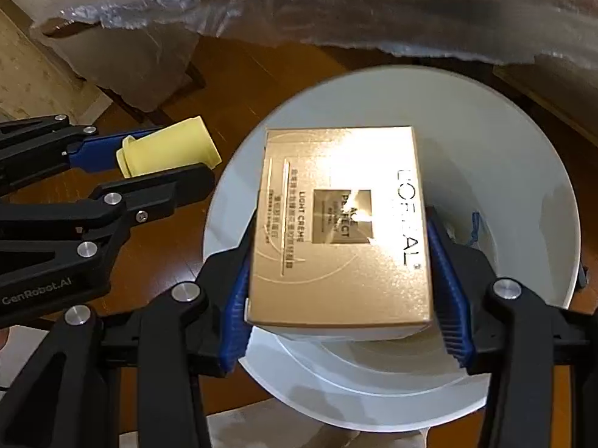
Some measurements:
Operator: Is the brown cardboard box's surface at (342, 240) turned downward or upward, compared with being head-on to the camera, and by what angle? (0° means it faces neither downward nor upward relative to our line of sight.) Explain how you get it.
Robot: Normal (right, down, forward): (-0.16, -0.35, -0.92)
Result: Upward by 18 degrees.
